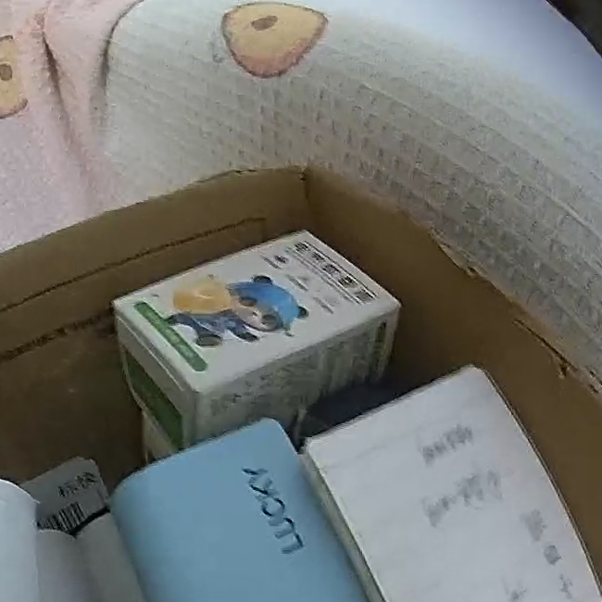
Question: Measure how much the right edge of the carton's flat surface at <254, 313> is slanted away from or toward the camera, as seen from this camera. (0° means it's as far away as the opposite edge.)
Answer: 3° away

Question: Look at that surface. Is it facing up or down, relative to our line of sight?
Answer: up

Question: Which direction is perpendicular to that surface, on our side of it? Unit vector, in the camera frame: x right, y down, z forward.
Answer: (0.10, -0.78, -0.62)

